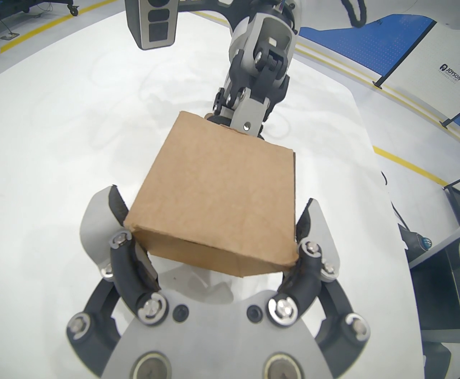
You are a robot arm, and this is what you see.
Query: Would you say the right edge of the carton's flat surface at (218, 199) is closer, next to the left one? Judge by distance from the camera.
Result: No
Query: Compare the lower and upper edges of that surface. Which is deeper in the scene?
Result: Upper
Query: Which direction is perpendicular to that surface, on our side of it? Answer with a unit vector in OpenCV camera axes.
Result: (0.27, -0.52, -0.81)
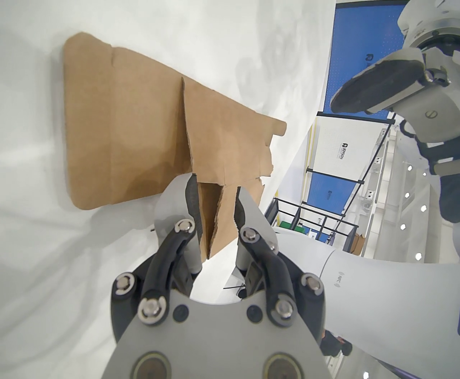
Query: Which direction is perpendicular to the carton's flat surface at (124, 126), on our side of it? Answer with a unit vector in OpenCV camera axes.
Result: (0.83, 0.30, -0.47)
